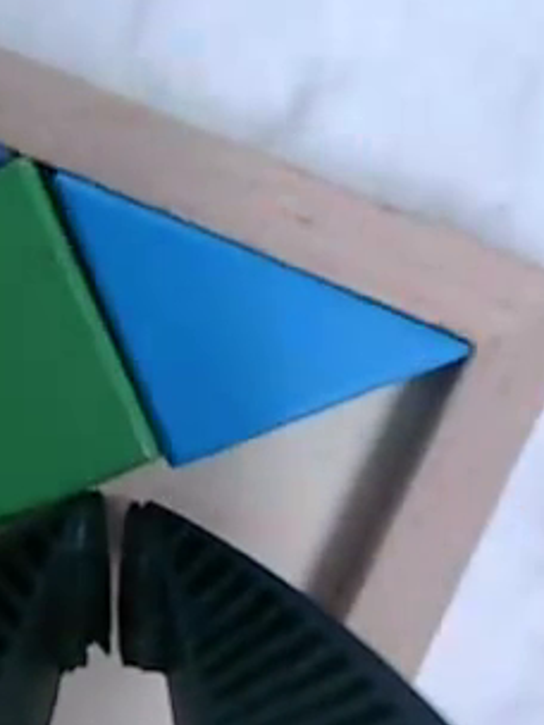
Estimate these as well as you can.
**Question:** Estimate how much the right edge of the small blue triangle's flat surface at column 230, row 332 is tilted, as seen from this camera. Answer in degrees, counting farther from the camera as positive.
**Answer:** 2

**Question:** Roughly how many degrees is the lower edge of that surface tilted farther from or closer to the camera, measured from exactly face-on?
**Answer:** farther by 5 degrees

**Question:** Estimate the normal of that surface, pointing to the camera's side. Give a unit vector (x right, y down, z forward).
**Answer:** [0.08, 0.12, -0.99]

